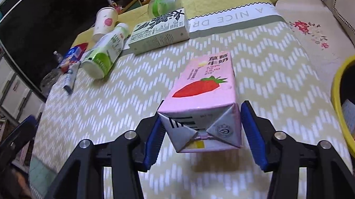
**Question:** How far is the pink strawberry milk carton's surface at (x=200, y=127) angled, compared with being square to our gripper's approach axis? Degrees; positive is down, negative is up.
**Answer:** 2

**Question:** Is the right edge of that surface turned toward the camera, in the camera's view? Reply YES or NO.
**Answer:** YES

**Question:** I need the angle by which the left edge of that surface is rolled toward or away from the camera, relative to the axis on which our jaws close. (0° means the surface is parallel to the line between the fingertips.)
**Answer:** Away by 7°.

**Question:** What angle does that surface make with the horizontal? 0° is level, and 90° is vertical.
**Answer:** 59°.

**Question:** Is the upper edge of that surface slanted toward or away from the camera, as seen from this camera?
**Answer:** Toward.

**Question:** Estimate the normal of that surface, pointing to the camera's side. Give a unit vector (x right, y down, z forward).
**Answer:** x=-0.28, y=0.48, z=-0.83

